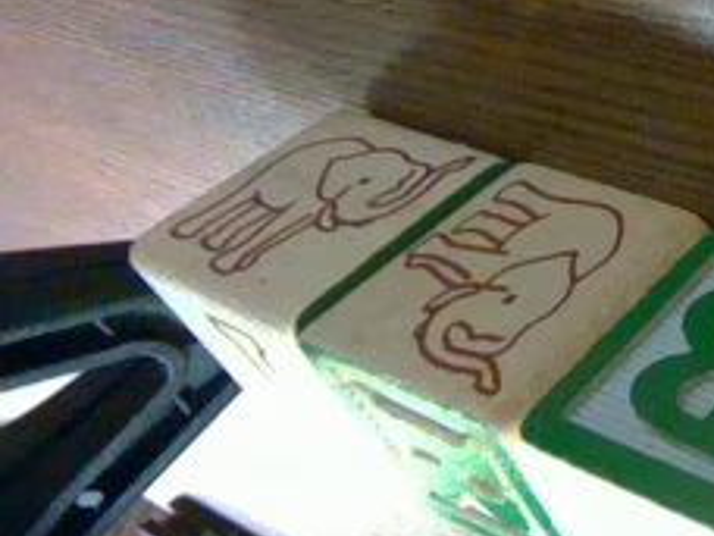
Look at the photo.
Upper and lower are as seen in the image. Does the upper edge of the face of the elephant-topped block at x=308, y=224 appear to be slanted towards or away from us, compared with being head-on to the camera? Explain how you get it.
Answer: Normal (right, down, forward): x=-0.43, y=-0.70, z=-0.56
Result: Away from us
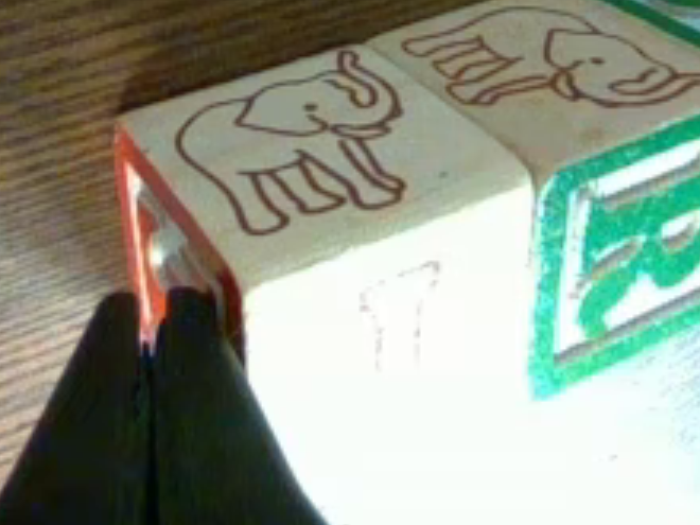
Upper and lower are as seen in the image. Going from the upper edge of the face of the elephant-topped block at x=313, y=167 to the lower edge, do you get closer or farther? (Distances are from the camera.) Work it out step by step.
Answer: Normal (right, down, forward): x=0.03, y=-0.74, z=-0.68
Result: Closer
